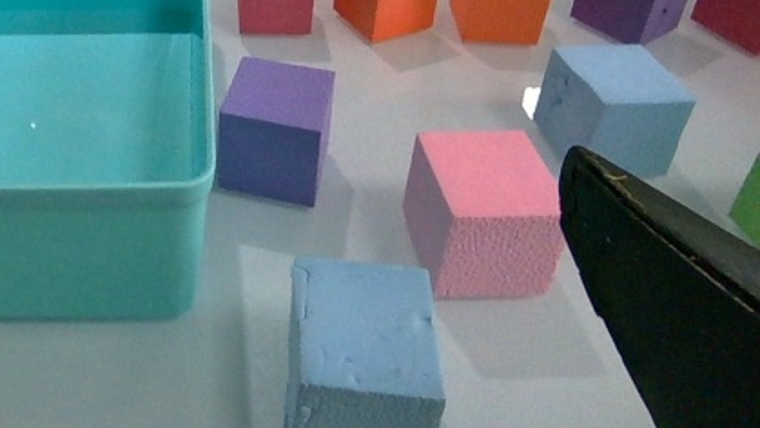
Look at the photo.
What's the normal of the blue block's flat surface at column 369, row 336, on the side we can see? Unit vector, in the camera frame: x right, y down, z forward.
[0.15, -0.68, -0.71]

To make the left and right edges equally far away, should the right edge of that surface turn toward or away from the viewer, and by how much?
Turn it toward the viewer by 11°

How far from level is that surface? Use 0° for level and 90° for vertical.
1°

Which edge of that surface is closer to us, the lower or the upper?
Lower

